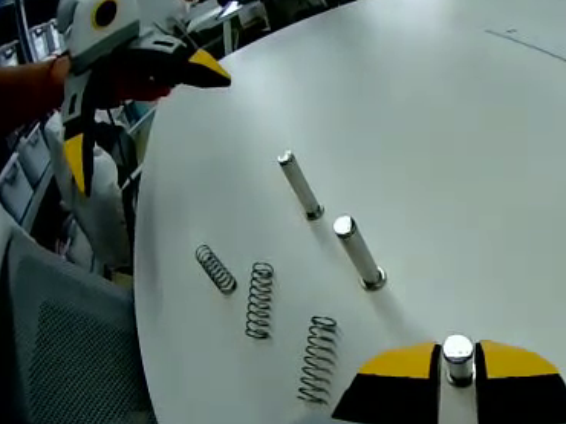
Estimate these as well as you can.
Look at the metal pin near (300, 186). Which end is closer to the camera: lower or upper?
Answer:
Upper
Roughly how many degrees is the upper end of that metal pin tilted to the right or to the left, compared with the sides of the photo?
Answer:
28 degrees left
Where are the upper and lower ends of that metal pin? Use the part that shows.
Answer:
(283, 153) and (317, 218)
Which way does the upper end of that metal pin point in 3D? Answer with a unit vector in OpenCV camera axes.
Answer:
[-0.43, -0.63, -0.65]
